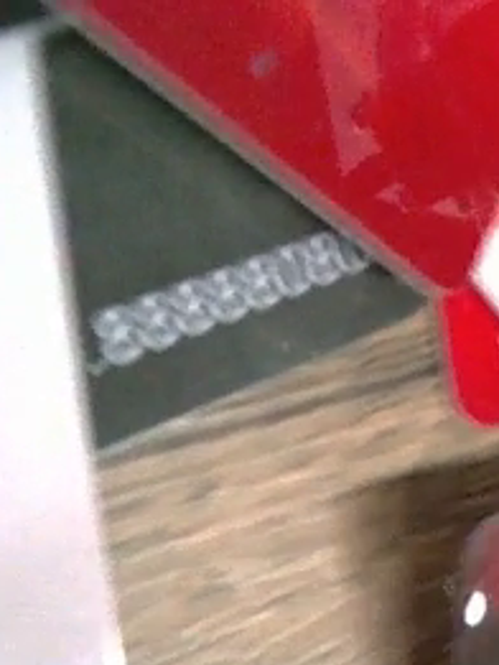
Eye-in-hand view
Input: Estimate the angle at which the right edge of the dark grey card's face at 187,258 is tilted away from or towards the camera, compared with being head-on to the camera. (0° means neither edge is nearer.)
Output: away by 29°
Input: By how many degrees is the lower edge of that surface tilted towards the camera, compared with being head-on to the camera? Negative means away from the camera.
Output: 5
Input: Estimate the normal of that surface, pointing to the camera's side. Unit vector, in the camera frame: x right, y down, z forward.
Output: (0.53, -0.02, -0.85)
